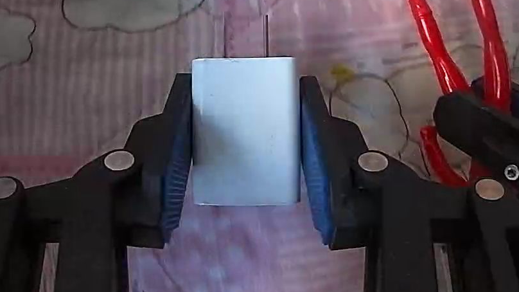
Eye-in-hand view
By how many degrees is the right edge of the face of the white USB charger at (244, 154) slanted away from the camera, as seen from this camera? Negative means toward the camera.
-4
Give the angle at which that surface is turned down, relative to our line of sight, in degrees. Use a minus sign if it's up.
17
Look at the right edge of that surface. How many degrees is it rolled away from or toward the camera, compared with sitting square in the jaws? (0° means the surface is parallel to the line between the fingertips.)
toward the camera by 4°
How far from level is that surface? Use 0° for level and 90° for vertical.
22°
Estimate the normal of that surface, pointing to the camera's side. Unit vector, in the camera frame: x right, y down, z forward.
(-0.03, 0.28, -0.96)
